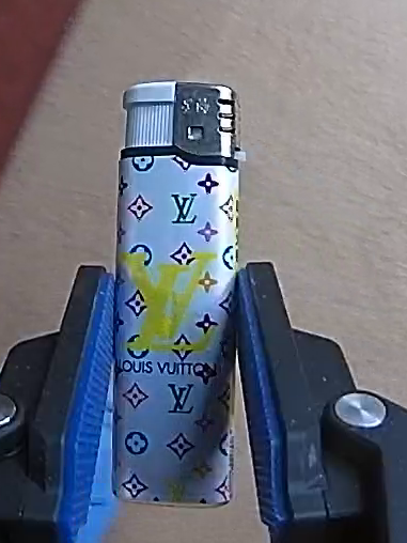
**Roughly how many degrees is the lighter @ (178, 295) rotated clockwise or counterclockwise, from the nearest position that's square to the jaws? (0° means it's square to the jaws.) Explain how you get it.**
Ends: upper (184, 82); lower (171, 505)
Axis, lower to upper (right, down, forward): x=0.02, y=-1.00, z=0.04
Fingers: x=-0.05, y=-0.48, z=0.88
Result: clockwise by 2°

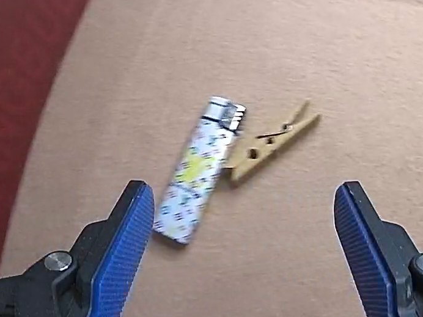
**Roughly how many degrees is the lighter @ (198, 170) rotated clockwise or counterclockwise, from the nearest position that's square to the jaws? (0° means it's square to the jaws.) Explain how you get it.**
Ends: upper (232, 101); lower (165, 238)
Axis, lower to upper (right, down, forward): x=0.43, y=-0.89, z=0.17
Fingers: x=0.07, y=-0.42, z=0.90
Result: clockwise by 29°

